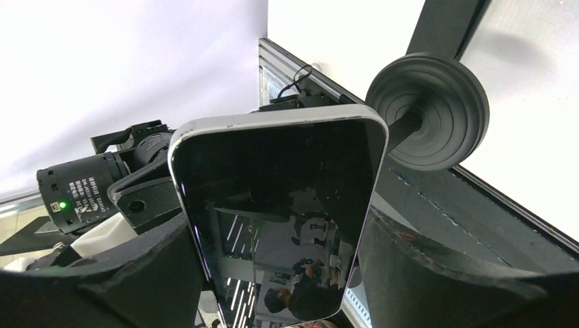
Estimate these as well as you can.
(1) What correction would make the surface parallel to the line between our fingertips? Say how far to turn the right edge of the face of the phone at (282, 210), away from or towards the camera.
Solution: Turn it towards the camera by 10 degrees
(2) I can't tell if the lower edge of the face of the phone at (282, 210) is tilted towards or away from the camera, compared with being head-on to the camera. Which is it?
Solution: Away
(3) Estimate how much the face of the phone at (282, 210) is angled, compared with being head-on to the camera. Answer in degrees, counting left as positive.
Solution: -12
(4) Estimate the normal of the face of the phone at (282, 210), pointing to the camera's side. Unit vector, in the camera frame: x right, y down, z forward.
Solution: (0.17, 0.55, -0.82)
